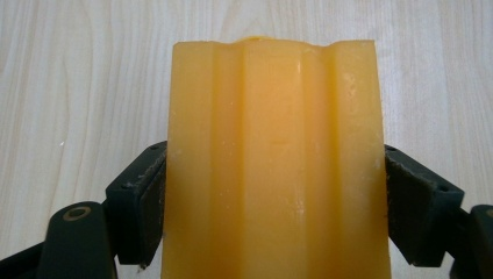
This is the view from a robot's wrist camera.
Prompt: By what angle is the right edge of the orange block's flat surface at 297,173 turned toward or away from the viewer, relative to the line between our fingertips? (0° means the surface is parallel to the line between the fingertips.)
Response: 3° away

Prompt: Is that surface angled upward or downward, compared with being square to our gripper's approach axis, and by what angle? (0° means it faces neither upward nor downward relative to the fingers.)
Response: 23° up

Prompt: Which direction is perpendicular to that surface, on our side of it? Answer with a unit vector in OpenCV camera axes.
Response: x=0.05, y=-0.10, z=-0.99

